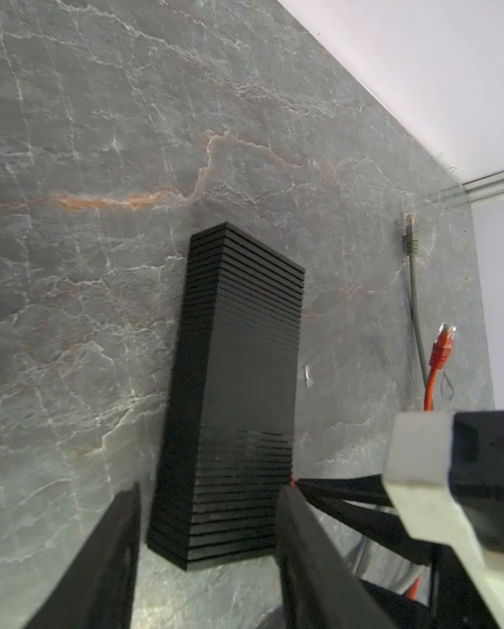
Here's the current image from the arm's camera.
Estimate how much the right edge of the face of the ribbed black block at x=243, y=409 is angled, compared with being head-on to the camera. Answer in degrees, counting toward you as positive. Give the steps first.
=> Normal (right, down, forward): (0.72, -0.12, -0.69)
Result: -45
